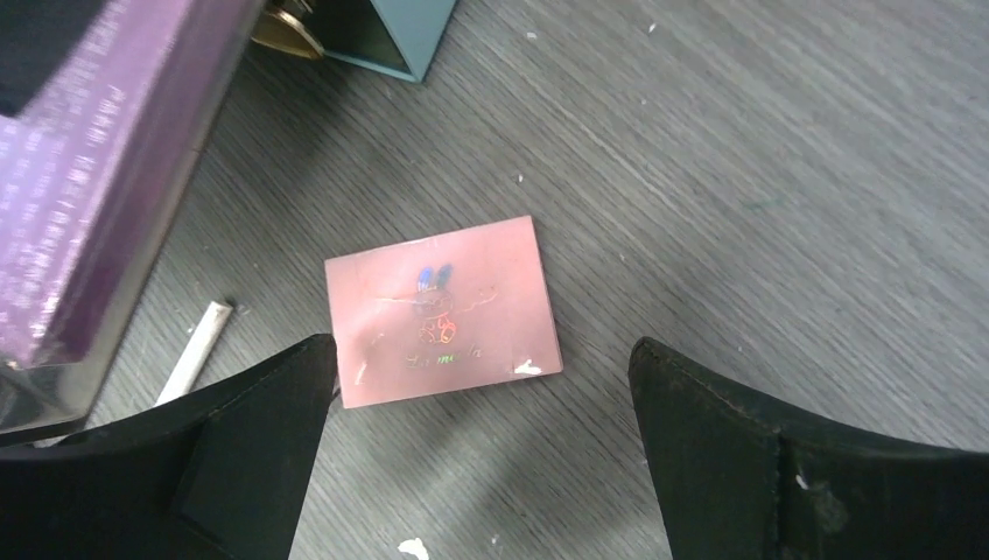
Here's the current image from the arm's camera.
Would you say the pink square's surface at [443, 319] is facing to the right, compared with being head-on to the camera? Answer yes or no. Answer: No
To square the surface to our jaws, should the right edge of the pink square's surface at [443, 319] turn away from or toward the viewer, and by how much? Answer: Turn it away from the viewer by 9 degrees
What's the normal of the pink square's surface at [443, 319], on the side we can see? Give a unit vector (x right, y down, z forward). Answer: [-0.14, -0.14, -0.98]
